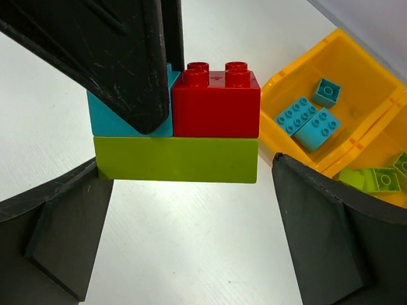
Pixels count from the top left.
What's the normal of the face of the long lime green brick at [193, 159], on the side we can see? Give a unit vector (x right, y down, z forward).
x=-0.06, y=0.43, z=-0.90
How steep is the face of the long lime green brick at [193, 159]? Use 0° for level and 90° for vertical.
45 deg
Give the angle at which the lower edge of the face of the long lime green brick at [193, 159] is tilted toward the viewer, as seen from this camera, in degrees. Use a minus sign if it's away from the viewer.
-27
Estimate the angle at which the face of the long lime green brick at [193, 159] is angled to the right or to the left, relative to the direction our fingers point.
5 deg to the left
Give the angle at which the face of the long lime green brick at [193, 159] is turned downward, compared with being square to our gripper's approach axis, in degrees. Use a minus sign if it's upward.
-30
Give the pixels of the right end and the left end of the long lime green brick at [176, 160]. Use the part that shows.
[258, 161] and [93, 159]
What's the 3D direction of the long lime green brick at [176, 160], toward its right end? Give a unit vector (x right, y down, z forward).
x=1.00, y=0.01, z=-0.07
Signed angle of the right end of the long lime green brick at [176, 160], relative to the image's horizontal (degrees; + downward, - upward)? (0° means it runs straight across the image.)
1
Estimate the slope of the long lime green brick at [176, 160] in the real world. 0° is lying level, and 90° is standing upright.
13 deg
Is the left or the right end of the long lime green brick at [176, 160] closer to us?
the right end
